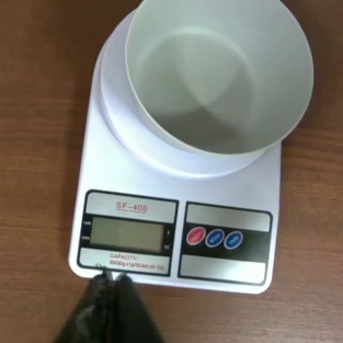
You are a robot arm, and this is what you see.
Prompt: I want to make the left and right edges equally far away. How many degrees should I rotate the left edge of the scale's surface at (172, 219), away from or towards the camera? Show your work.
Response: Normal (right, down, forward): x=0.25, y=-0.06, z=-0.97
Result: turn it 15 degrees away from the camera

